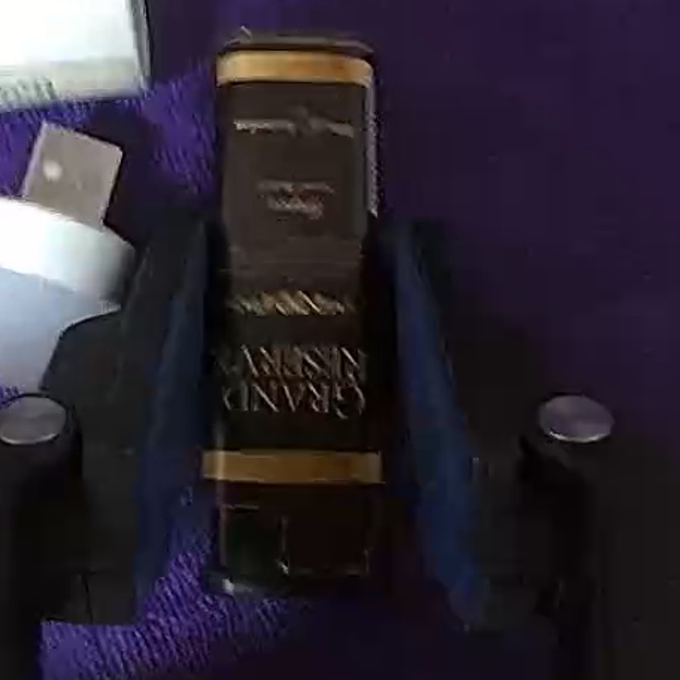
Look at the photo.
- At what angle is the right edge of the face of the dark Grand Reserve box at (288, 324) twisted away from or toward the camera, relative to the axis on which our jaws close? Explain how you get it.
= Normal (right, down, forward): x=0.08, y=-0.10, z=-0.99
Line between the fingertips: x=1.00, y=-0.01, z=0.06
Result: 1° away
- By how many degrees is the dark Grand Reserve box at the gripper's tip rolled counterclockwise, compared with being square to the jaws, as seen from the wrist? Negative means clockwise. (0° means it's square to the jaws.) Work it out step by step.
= Ends: upper (286, 34); lower (307, 595)
Axis, lower to upper (right, down, forward): x=-0.05, y=-0.99, z=0.09
Fingers: x=-0.05, y=-0.58, z=0.81
Result: 3
